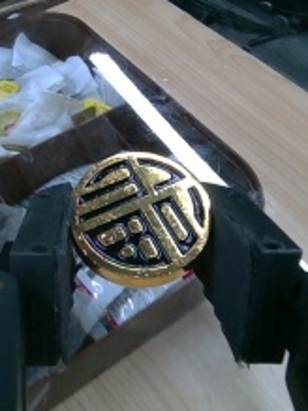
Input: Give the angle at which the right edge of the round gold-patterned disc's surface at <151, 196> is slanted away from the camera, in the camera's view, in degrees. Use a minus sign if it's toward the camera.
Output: -1
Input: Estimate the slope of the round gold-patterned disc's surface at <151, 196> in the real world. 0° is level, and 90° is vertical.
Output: 7°
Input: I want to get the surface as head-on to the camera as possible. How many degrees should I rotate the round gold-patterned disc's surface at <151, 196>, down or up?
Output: turn it down by 31°
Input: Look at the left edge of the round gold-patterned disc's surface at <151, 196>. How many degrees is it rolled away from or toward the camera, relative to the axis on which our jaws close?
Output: away by 8°
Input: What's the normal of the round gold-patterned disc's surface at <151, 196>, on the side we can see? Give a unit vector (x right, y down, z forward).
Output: (-0.01, -0.50, -0.87)
